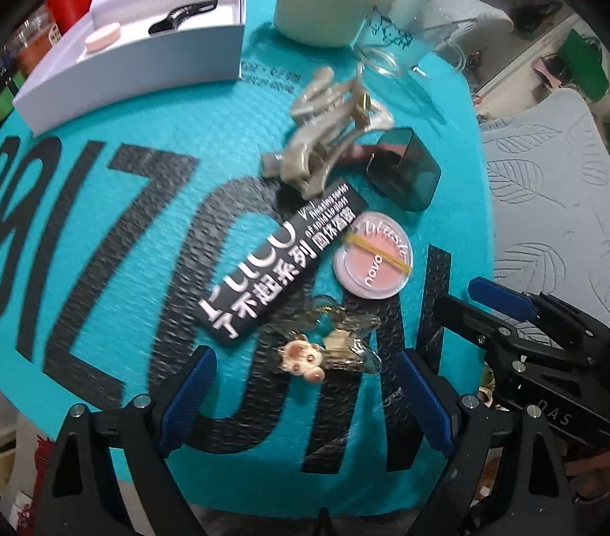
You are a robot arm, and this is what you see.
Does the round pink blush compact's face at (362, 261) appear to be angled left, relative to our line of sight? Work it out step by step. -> Normal (right, down, forward): [0.20, -0.14, -0.97]
Result: No
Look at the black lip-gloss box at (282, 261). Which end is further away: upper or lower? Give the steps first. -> Ends: lower (210, 335); upper (355, 190)
Axis, upper to lower (right, down, forward): [-0.66, 0.69, -0.30]
Result: The upper end
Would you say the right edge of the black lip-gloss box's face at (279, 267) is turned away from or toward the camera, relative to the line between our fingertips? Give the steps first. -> Normal (right, down, forward): [0.25, -0.19, -0.95]
Line between the fingertips: [1.00, 0.01, 0.02]
Result: Away from the camera
